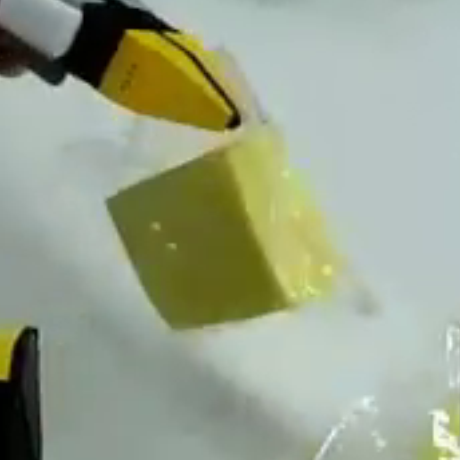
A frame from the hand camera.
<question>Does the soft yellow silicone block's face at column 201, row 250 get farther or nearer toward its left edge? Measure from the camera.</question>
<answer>farther</answer>
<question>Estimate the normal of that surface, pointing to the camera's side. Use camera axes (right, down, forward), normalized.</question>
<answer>(-0.56, 0.27, -0.78)</answer>
